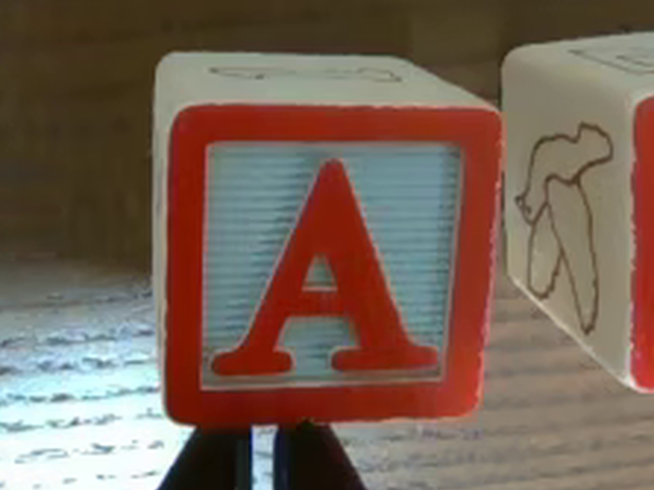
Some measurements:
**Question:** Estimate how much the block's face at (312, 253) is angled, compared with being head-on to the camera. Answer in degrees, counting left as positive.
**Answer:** -10

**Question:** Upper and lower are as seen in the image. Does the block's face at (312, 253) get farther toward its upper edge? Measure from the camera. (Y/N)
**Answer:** N

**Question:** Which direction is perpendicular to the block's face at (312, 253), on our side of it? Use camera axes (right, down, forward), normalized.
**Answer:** (0.18, 0.29, -0.94)

